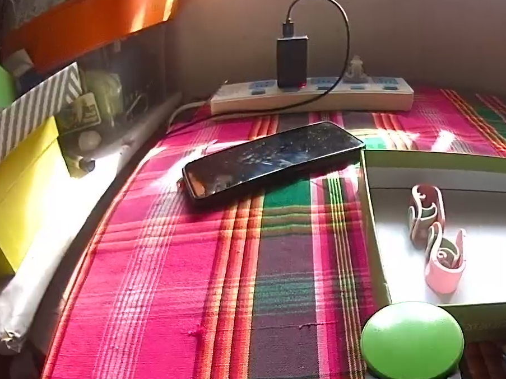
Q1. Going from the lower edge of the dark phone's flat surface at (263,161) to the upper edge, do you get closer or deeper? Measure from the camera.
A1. deeper

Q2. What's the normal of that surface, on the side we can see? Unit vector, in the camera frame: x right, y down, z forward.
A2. x=-0.16, y=-0.83, z=-0.53

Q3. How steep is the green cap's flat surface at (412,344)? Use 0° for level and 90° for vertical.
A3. 7°

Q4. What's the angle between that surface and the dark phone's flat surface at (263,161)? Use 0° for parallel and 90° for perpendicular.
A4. 6°

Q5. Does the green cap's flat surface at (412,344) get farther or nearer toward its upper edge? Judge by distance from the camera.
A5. farther

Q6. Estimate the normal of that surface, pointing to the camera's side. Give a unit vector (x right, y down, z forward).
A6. x=-0.26, y=-0.84, z=-0.48

